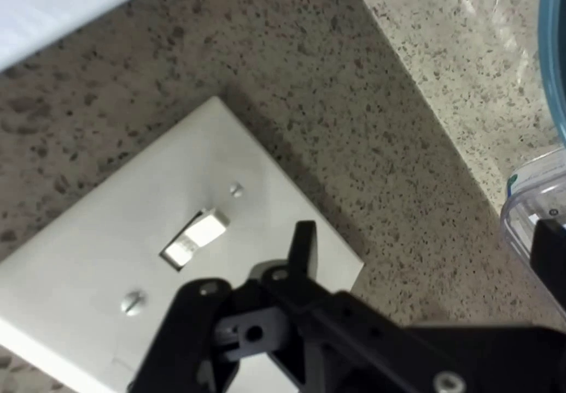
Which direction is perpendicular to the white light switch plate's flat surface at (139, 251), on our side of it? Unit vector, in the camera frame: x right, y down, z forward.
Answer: (0.57, -0.23, -0.79)
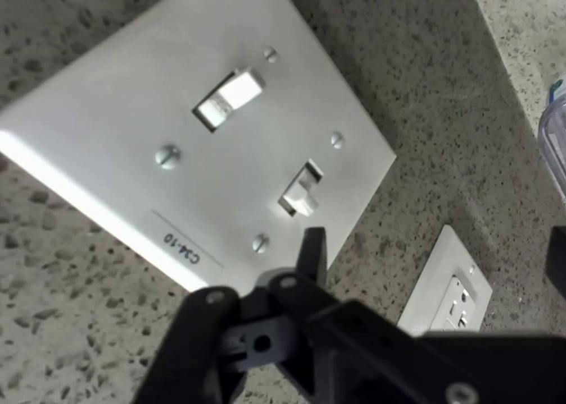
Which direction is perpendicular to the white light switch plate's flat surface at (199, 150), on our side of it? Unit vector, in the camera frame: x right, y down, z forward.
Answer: (0.57, -0.05, -0.82)
